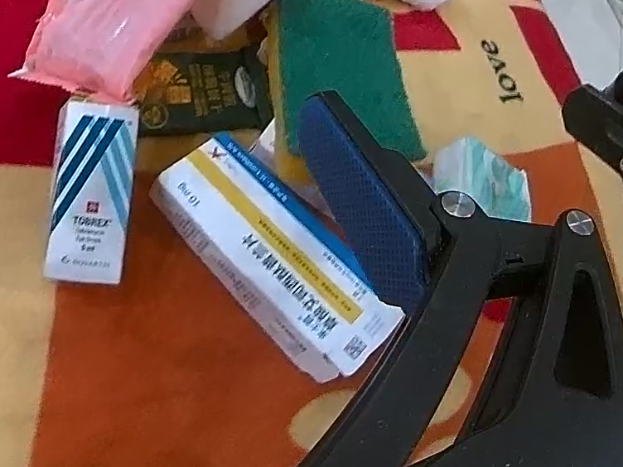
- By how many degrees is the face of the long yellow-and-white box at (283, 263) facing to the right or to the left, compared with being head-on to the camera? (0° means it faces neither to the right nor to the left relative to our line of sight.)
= 20 degrees right
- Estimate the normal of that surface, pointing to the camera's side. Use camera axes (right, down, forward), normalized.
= x=0.37, y=-0.33, z=-0.87
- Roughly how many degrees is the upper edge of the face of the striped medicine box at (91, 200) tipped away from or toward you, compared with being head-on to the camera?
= 3 degrees toward
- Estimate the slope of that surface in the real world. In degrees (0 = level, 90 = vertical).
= 24 degrees
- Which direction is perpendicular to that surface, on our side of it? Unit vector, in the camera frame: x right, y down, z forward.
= x=0.50, y=0.09, z=-0.86
